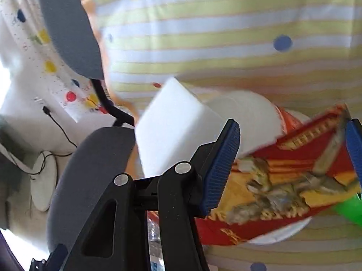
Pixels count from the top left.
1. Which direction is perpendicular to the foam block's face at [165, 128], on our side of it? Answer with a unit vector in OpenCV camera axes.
(-0.78, -0.43, -0.46)
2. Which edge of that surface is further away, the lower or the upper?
the upper edge
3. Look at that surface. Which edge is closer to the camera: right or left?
the right edge
